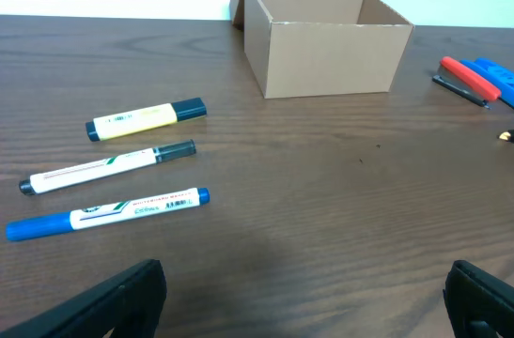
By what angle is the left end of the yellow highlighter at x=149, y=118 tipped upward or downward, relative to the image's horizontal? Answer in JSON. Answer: {"direction": "down", "degrees": 13}
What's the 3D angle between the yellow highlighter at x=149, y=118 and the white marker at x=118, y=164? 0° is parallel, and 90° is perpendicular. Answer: 3°
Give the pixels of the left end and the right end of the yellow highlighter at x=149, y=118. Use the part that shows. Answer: x=87, y=132 and x=205, y=105
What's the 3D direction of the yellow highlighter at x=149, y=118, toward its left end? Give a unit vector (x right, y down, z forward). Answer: [-0.89, 0.32, -0.31]
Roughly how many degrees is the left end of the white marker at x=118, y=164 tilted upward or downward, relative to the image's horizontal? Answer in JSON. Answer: {"direction": "down", "degrees": 14}
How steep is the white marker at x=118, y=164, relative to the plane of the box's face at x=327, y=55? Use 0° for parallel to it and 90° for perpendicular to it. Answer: 12°
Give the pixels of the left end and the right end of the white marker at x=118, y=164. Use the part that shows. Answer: x=19, y=188 and x=194, y=146
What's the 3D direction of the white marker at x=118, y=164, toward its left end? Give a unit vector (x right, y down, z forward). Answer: [-0.91, 0.28, -0.31]
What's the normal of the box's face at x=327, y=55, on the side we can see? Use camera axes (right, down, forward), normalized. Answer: [0.22, 0.75, -0.63]
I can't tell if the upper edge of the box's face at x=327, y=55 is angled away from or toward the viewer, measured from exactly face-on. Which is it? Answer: toward
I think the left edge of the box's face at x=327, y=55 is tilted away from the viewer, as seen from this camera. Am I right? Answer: no
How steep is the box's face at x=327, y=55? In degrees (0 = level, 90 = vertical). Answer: 87°
